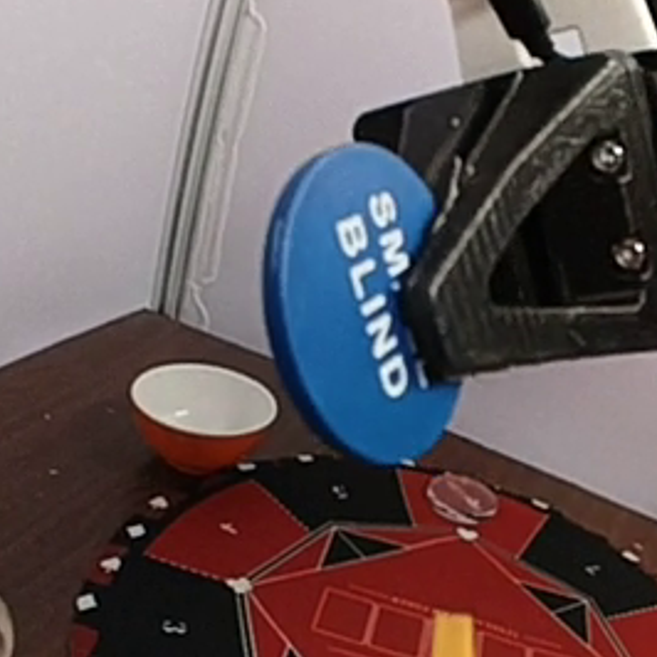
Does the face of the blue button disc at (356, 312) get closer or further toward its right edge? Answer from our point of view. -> further
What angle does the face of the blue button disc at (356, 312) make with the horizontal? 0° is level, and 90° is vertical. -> 60°
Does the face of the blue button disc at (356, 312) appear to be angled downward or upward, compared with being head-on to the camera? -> up
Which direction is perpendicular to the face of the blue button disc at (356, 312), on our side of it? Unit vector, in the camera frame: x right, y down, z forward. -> (0.73, -0.11, -0.68)
